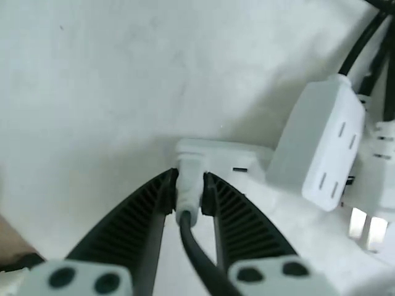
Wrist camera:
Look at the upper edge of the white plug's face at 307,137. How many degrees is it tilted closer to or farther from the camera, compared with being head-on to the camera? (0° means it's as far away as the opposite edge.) Farther by 13 degrees
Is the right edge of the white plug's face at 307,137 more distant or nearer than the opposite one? Nearer
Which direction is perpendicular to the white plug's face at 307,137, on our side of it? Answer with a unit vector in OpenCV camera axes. (-0.66, -0.18, -0.73)
